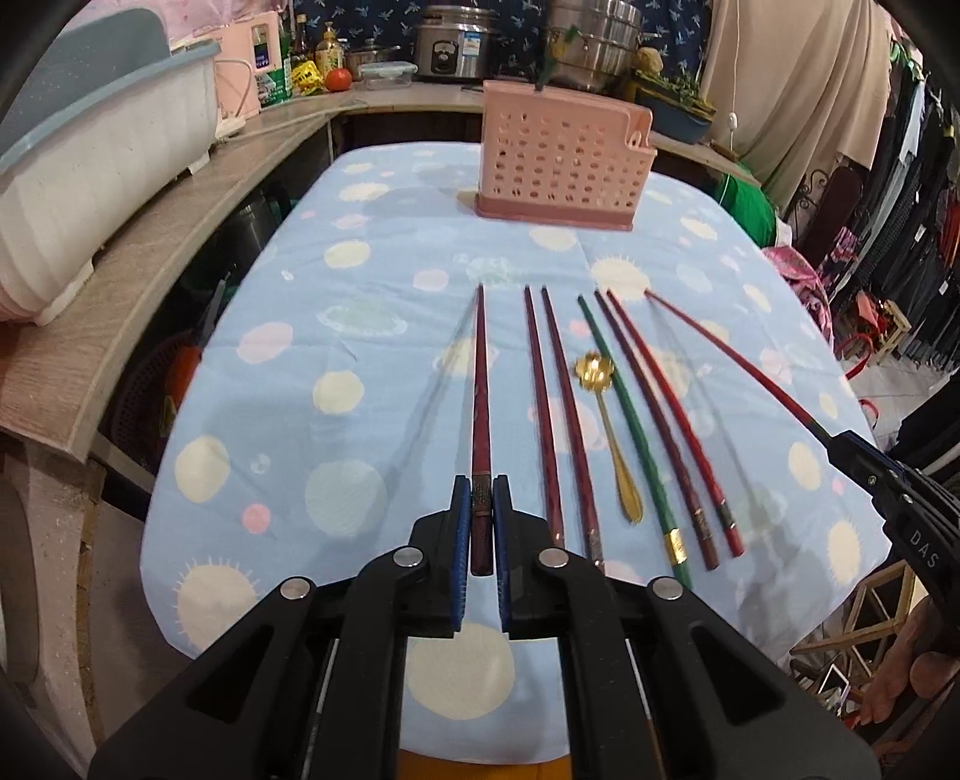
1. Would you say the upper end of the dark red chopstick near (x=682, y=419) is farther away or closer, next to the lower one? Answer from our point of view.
Farther away
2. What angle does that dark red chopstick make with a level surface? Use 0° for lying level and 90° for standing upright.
0°
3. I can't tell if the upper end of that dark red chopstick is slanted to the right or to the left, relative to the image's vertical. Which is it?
Left
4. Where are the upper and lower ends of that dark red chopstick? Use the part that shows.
(x=607, y=291) and (x=739, y=555)
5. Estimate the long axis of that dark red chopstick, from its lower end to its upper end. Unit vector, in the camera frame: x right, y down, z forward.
[-0.22, -0.81, 0.54]
